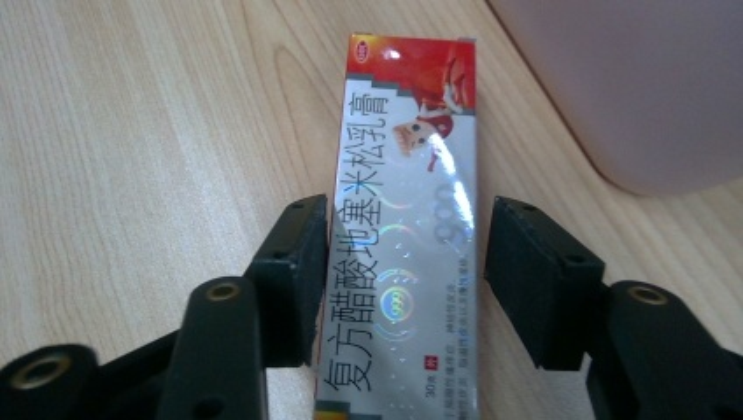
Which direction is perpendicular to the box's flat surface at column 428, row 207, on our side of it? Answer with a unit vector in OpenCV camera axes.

x=0.02, y=-0.25, z=-0.97

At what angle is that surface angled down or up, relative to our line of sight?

15 degrees up

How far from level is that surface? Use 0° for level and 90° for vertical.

1 degree

